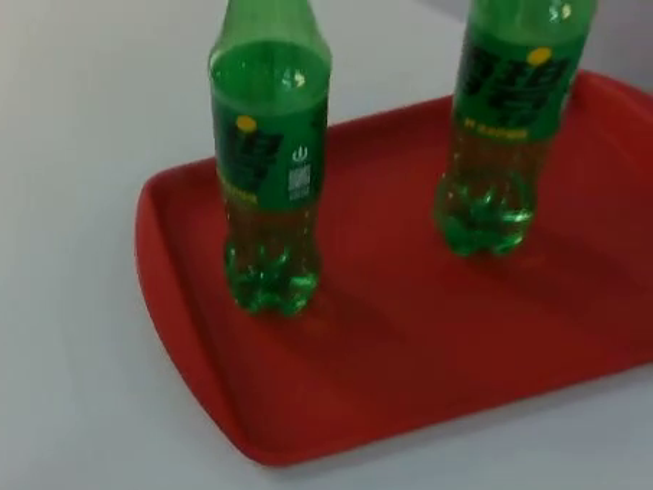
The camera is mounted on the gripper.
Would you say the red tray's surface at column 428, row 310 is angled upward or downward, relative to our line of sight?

up

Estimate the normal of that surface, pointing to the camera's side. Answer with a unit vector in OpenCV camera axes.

(0.03, -0.70, -0.72)

